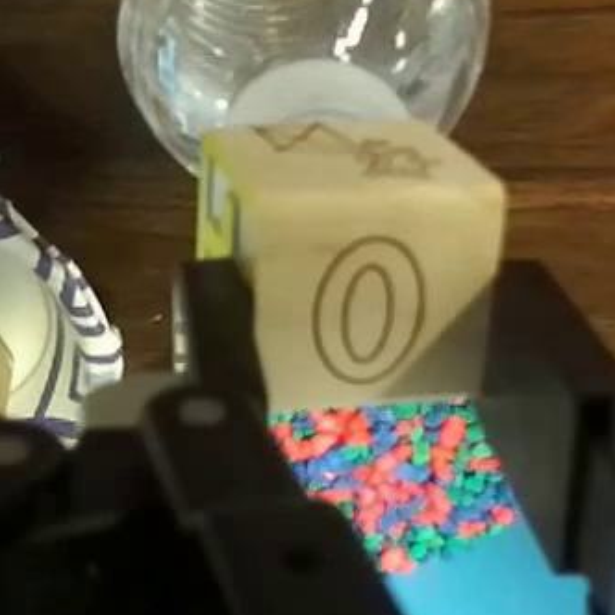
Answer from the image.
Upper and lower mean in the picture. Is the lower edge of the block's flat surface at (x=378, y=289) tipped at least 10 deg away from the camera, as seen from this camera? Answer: yes
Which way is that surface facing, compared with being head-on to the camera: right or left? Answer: right
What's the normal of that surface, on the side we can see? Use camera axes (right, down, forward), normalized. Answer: (0.19, 0.44, -0.88)
